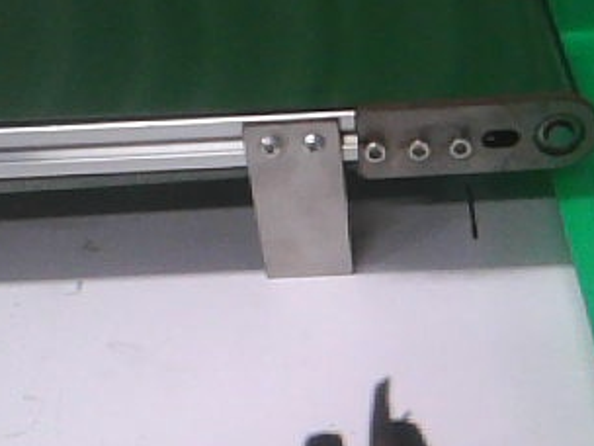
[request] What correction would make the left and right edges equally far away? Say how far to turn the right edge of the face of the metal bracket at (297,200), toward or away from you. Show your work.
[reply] Normal (right, down, forward): (-0.05, 0.60, -0.80)
Result: turn it away from me by 4 deg
